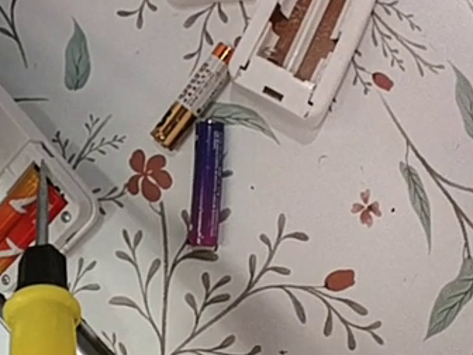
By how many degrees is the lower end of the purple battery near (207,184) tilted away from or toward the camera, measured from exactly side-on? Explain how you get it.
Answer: Ends: lower (202,247); upper (209,120)
Axis, upper to lower (right, down, forward): [-0.05, 1.00, -0.08]
Result: Toward by 3°
